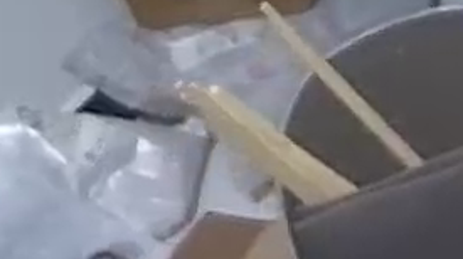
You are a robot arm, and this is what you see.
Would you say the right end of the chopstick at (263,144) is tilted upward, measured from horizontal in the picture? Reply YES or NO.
NO
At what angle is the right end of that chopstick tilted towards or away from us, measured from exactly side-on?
Away by 23 deg.
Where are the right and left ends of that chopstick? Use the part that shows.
(344,203) and (183,83)
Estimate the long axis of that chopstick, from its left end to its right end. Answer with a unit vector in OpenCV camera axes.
x=0.74, y=0.57, z=0.36
